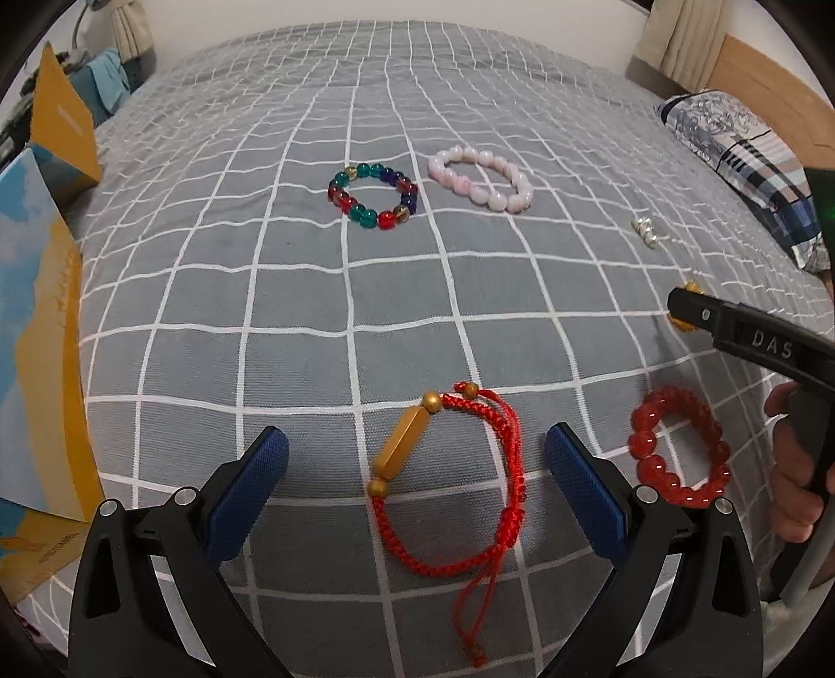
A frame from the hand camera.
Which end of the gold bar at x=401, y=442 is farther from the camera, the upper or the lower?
upper

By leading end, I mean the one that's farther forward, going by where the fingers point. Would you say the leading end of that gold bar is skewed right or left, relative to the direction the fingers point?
right

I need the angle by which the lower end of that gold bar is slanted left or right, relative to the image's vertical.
left by 31 degrees

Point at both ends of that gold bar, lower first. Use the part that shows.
x=379, y=478 and x=422, y=406

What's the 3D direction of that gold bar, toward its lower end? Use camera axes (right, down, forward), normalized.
(-0.48, 0.72, -0.50)

